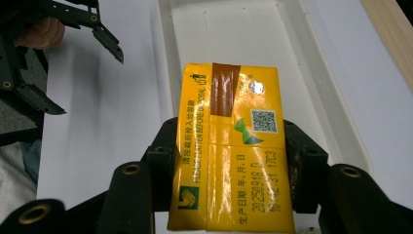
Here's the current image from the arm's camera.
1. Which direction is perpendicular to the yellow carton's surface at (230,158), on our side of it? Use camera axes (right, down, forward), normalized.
[0.00, -0.35, -0.94]
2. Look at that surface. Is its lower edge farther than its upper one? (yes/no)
No
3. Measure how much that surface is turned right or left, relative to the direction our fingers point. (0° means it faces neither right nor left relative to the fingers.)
1 degree left
